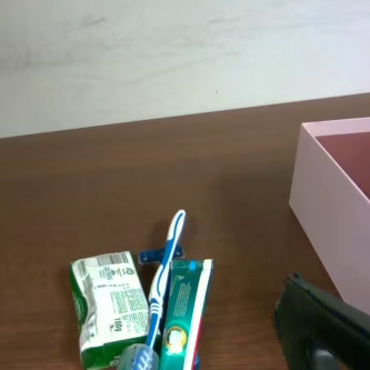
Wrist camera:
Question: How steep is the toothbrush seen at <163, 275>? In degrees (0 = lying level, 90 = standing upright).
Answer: 2°

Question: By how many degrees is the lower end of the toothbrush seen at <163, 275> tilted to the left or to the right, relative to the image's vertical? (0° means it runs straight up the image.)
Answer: left by 14°

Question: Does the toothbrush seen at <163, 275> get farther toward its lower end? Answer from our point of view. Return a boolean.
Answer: false

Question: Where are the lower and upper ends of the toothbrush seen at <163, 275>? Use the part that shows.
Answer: <145, 346> and <179, 209>

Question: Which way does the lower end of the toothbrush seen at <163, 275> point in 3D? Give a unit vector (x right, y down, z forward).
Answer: (-0.12, 0.52, -0.85)

